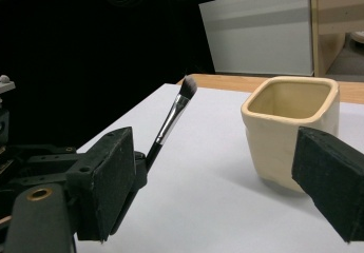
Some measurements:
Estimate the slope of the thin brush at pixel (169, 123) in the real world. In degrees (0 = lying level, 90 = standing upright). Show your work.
Ends: upper (194, 78); lower (144, 169)
Axis, lower to upper (right, down, forward): [0.48, -0.83, -0.27]
Up: [-0.34, -0.78, -0.53]
Result: 39°
